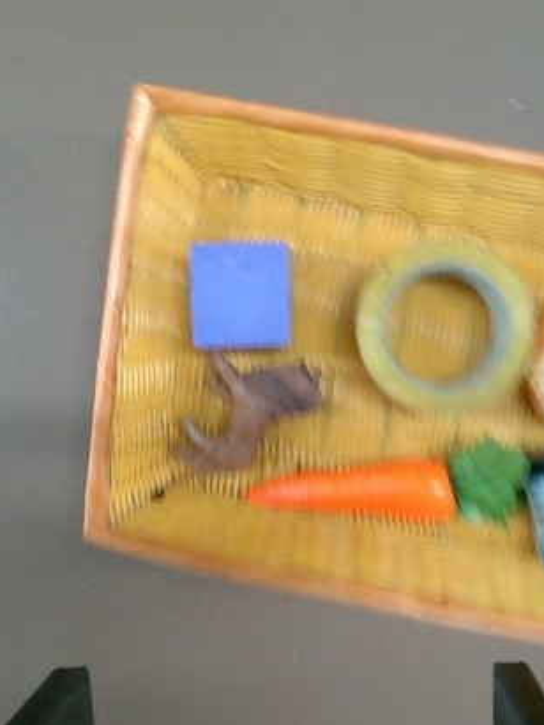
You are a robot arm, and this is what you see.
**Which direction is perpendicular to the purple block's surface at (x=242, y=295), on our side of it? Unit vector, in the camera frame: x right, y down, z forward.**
x=-0.01, y=0.06, z=-1.00

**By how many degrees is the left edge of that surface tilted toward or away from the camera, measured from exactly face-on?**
Away from the camera by 3°

